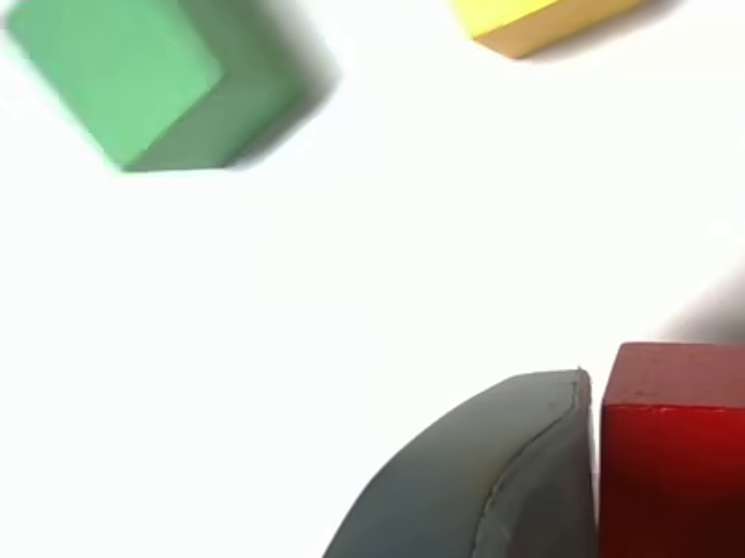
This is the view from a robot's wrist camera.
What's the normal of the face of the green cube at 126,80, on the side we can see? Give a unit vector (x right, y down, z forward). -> (-0.40, 0.15, -0.90)
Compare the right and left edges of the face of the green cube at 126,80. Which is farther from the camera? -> The left edge
